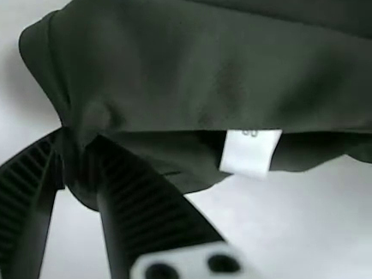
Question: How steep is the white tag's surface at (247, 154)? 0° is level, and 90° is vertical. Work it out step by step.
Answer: Normal (right, down, forward): x=0.11, y=0.43, z=-0.90
Up: x=0.14, y=0.46, z=-0.88
Result: 3°

